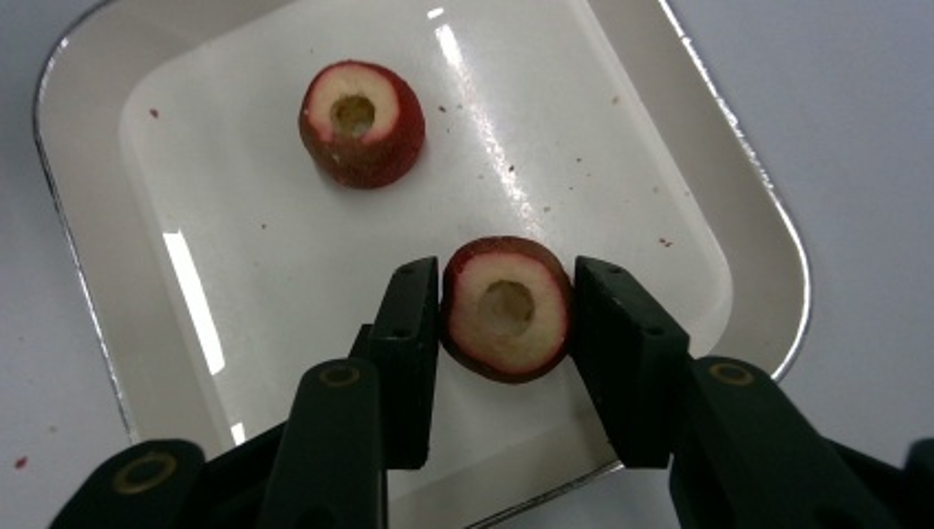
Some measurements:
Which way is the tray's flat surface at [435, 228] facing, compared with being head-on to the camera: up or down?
Up
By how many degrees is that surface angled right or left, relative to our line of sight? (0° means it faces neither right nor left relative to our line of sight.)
8° left
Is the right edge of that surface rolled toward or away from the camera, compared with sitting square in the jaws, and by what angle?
5° toward
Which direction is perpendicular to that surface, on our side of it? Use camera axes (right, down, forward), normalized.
(-0.08, -0.13, -0.99)
